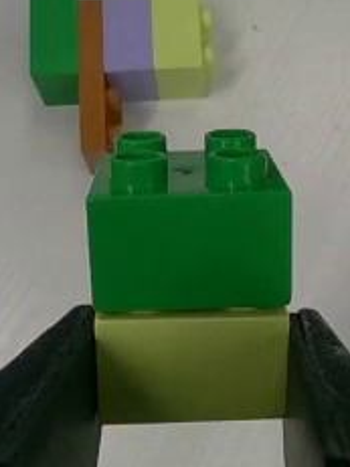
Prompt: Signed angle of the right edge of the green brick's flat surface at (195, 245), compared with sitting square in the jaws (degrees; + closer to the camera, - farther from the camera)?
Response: -2

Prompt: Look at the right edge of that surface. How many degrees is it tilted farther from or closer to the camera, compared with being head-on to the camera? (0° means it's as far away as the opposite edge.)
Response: 0°.

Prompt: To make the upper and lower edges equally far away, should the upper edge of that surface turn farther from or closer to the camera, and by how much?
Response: Turn it farther from the camera by 18°.

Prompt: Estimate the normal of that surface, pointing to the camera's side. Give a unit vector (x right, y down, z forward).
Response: [-0.02, 0.30, -0.96]

